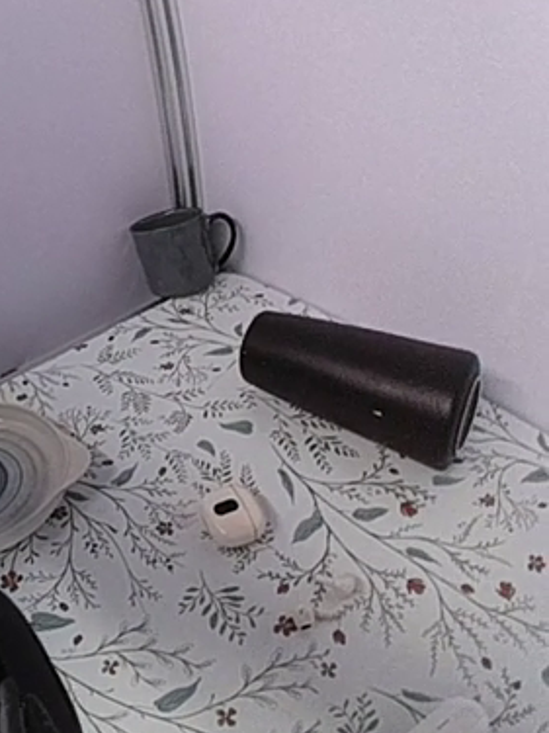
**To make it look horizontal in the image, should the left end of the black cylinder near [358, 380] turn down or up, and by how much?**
turn it down by 20°

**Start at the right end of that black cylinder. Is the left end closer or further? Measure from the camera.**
further

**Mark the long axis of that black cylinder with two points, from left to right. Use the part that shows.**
[243, 341] and [472, 422]

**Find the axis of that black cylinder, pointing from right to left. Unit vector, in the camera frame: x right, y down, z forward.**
(-0.83, -0.28, 0.49)

